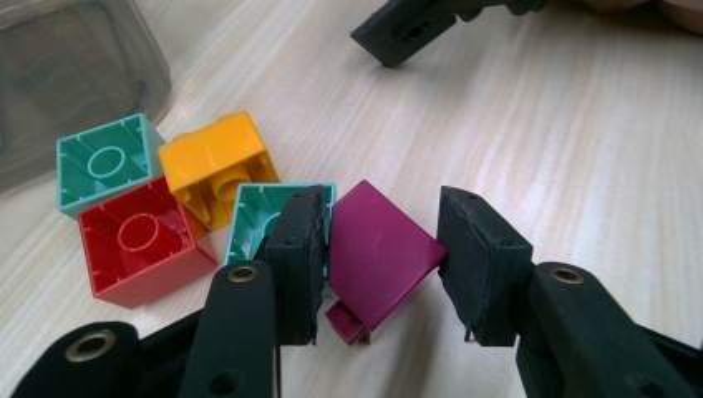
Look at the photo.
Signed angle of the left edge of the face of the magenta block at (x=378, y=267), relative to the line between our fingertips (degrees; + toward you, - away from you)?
3
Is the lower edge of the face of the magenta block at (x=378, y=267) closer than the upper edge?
Yes.
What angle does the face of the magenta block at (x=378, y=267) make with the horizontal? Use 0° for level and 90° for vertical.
6°.
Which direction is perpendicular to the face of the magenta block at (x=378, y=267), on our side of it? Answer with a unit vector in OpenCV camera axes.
x=0.05, y=-0.49, z=-0.87
